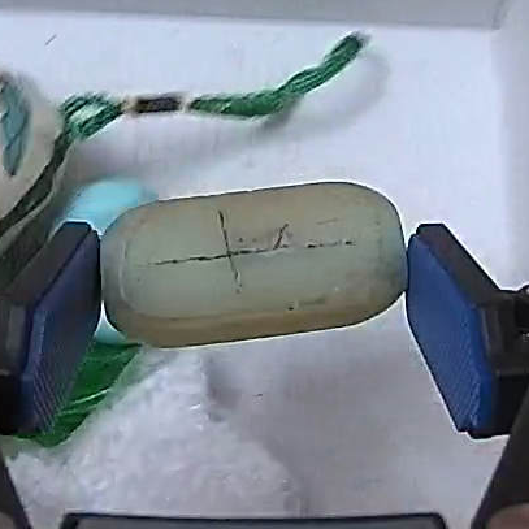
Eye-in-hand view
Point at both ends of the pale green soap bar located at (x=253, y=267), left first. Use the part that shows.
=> (x=102, y=285) and (x=405, y=244)
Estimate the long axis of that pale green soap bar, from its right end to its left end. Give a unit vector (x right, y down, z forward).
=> (-0.98, 0.14, -0.14)
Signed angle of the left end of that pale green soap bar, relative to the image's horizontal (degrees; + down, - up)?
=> 8
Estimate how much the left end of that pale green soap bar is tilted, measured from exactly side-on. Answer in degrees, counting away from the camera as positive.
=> -8
